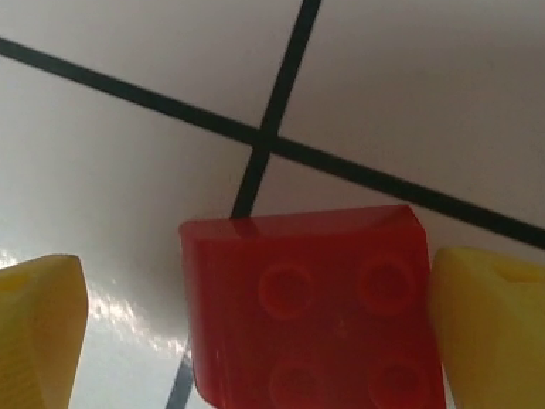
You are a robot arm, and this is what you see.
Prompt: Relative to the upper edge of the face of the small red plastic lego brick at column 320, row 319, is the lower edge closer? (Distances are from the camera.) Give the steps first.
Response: Normal (right, down, forward): (-0.04, 0.17, -0.98)
Result: no

